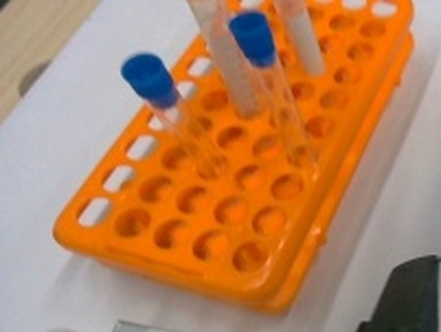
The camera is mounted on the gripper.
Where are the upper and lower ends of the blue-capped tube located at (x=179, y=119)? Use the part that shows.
(x=133, y=55) and (x=219, y=175)

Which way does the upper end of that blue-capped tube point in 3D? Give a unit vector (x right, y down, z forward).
x=-0.28, y=-0.47, z=-0.84

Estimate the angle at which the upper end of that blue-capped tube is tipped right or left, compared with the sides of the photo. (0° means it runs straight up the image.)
left by 36°

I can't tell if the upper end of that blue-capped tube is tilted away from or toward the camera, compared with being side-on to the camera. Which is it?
toward

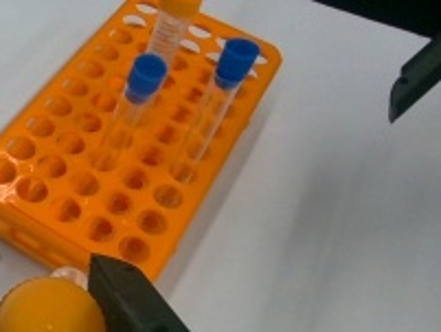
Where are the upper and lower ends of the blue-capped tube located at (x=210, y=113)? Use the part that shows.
(x=247, y=40) and (x=176, y=179)

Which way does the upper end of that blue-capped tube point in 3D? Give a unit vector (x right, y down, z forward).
x=0.36, y=-0.66, z=-0.66

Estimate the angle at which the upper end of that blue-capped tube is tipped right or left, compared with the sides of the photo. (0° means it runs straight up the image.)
right by 27°

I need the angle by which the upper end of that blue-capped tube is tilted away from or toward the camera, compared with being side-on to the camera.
toward by 38°

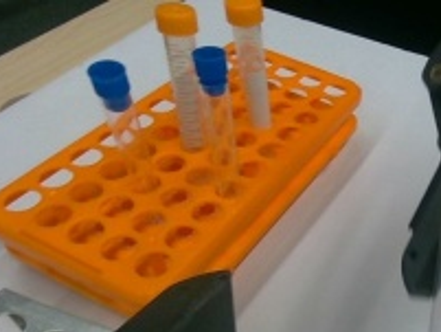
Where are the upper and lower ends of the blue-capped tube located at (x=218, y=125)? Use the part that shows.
(x=209, y=47) and (x=227, y=196)

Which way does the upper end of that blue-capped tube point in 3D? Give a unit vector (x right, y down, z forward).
x=-0.07, y=-0.80, z=-0.59

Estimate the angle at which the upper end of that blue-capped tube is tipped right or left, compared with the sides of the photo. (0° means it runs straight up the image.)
left by 7°

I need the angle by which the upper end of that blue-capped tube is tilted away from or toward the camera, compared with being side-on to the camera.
toward by 33°

